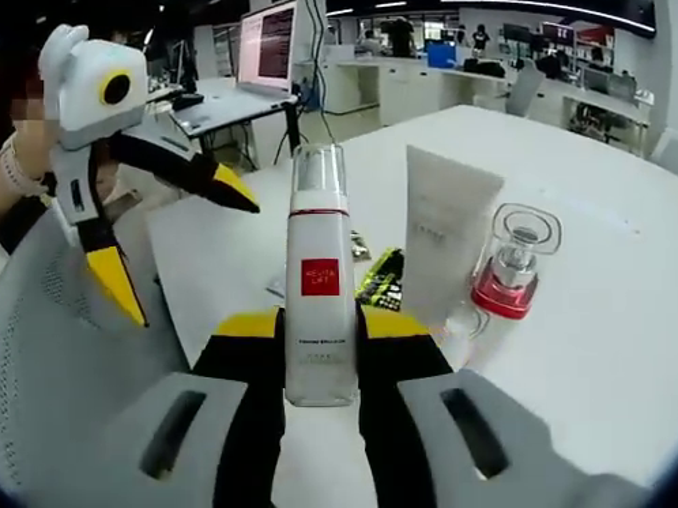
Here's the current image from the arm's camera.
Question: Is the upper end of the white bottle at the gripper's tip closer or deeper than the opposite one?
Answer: Deeper.

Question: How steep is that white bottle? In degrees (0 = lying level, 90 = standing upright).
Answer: 26 degrees.

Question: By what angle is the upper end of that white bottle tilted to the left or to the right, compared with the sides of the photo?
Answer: 0 degrees.

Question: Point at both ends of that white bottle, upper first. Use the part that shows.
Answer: (320, 146) and (320, 405)

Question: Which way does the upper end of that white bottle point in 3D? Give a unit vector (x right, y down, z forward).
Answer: x=-0.03, y=-0.92, z=0.38

